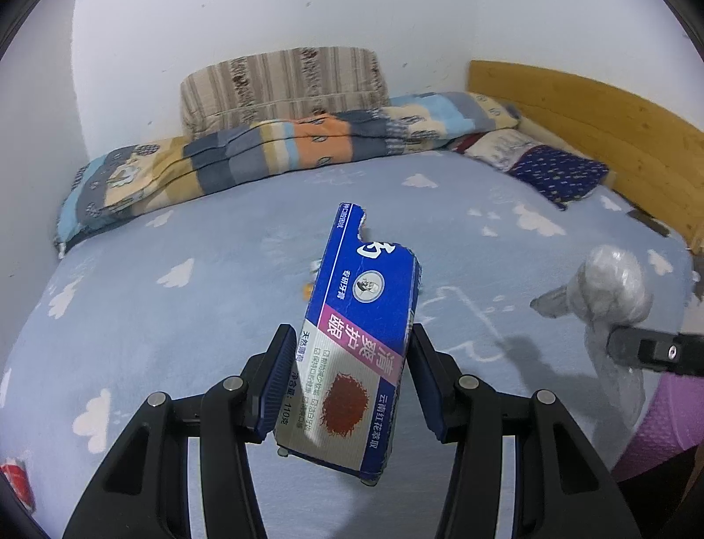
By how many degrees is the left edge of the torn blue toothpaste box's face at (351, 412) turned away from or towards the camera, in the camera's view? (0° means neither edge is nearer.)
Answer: Away from the camera by 6 degrees.
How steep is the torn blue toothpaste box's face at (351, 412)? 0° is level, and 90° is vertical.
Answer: 20 degrees.
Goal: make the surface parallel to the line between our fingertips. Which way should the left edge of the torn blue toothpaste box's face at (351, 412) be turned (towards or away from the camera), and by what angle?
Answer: Turn it towards the camera by 7 degrees.
